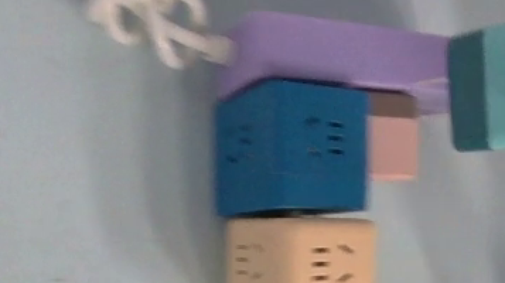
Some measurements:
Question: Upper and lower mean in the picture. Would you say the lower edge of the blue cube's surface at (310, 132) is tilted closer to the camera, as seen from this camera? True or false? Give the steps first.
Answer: Normal (right, down, forward): [0.51, -0.20, -0.84]
Result: true

